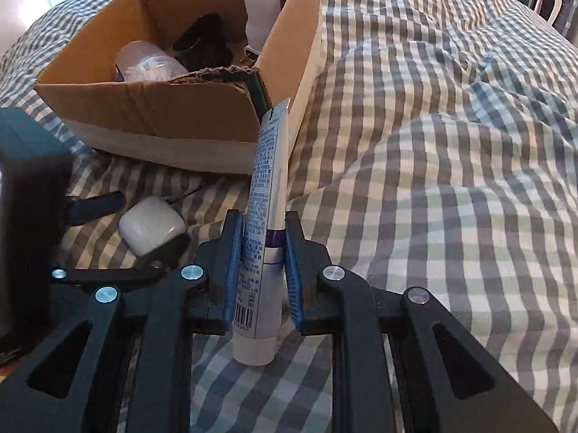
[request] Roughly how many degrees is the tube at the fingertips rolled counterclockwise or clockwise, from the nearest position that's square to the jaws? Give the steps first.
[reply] Ends: upper x=274, y=98; lower x=253, y=365
Axis, lower to upper (right, down, forward): x=0.06, y=-1.00, z=0.04
Fingers: x=-0.09, y=-0.48, z=0.87
Result: clockwise by 5°
